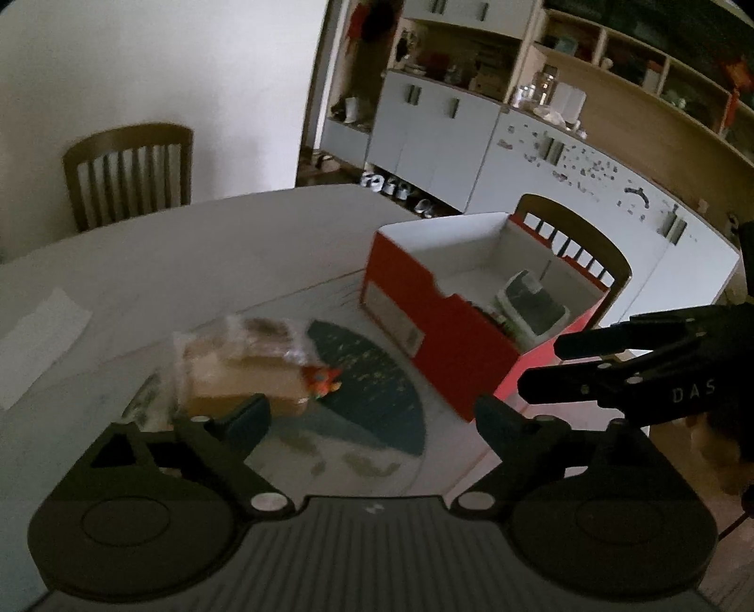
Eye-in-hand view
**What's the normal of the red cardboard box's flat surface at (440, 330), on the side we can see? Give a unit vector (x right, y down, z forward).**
(-0.78, 0.24, -0.58)

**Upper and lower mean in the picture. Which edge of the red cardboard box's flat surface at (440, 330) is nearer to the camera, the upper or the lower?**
Upper.

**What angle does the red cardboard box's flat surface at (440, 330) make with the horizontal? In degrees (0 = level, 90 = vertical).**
90 degrees.

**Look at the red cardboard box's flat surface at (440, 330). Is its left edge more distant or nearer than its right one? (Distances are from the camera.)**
More distant.

